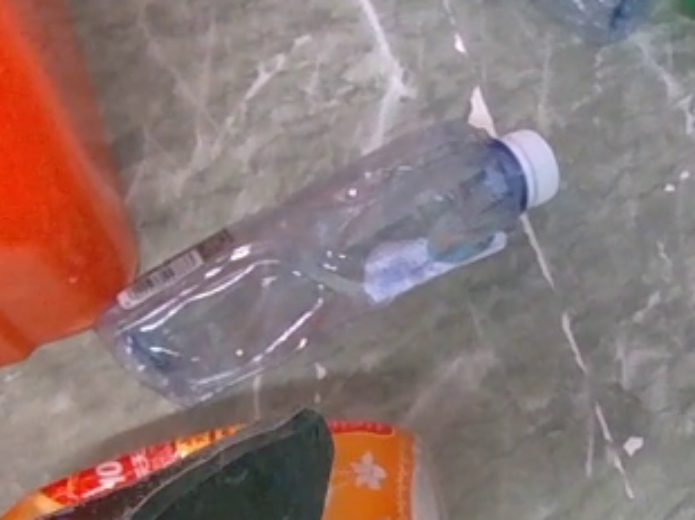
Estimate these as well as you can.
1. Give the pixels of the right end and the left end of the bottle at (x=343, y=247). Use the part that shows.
(x=547, y=143) and (x=118, y=363)
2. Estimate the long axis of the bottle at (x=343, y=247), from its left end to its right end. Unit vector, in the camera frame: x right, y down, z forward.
[0.87, -0.48, 0.09]
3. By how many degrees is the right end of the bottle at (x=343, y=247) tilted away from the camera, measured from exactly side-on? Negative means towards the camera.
6
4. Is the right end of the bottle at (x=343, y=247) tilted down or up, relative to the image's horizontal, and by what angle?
Up by 27°.
